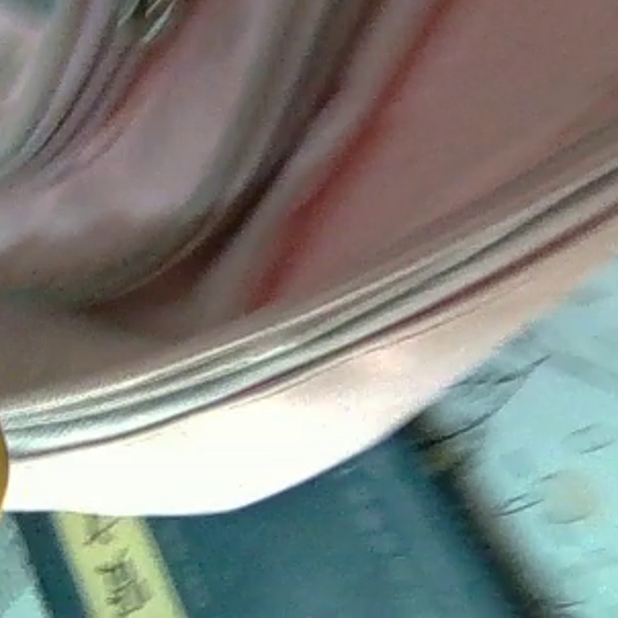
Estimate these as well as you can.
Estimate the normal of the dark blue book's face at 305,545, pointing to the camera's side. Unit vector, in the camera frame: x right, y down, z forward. x=-0.57, y=0.24, z=-0.78
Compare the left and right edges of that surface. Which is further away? left
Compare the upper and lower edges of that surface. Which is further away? lower
